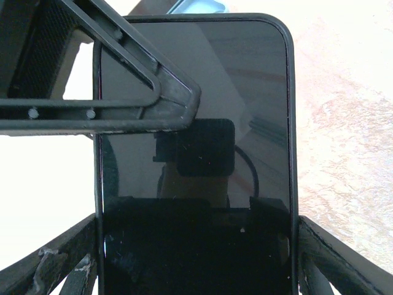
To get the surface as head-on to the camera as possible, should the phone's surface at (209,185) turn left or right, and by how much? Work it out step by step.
Normal (right, down, forward): (-0.01, -0.01, -1.00)
Result: turn it left by 3 degrees

